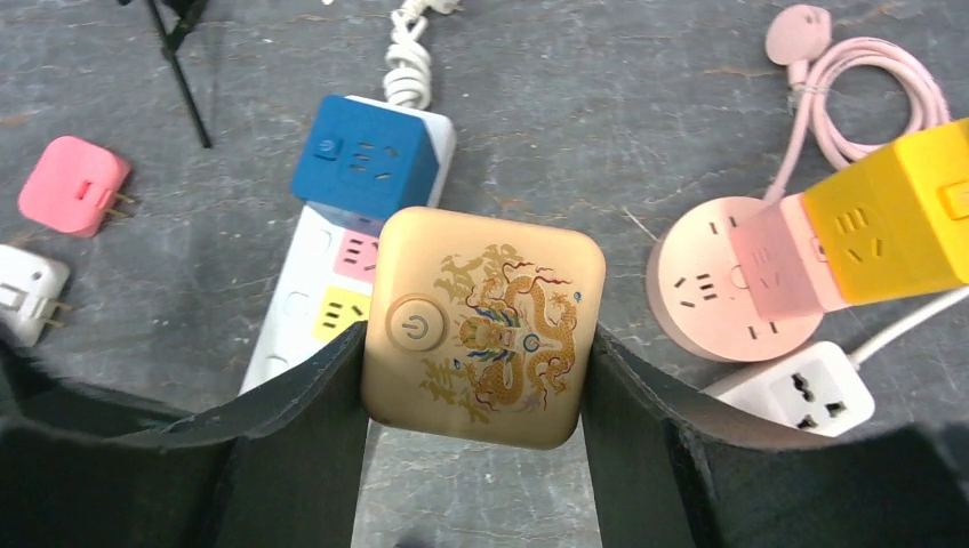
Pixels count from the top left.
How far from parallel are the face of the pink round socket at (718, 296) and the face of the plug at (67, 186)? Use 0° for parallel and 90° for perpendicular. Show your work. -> Normal (right, down, forward): (-0.07, -0.18, -0.98)
Other normal: (-0.02, -0.16, -0.99)
Result: 3 degrees.
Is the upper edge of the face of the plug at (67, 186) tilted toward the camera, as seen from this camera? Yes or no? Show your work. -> Normal (right, down, forward): (-0.02, -0.16, -0.99)
Result: No.
